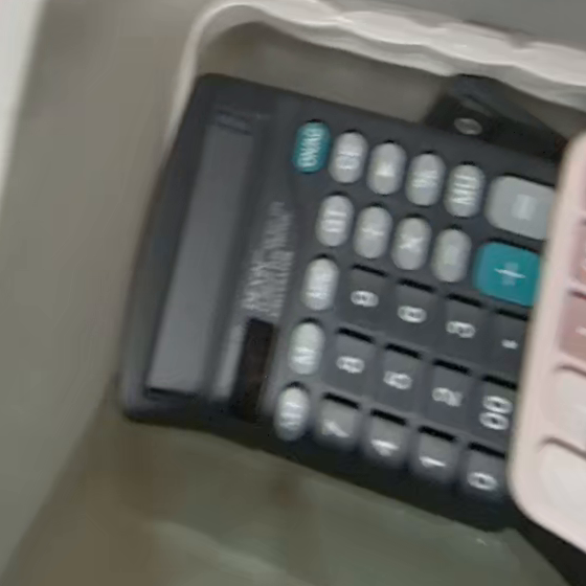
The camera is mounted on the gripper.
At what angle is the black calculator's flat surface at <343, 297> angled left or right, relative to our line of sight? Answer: Left by 2°
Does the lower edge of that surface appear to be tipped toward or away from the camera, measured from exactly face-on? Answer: Away
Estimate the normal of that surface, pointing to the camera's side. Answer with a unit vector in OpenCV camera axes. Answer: (-0.10, 0.27, -0.96)
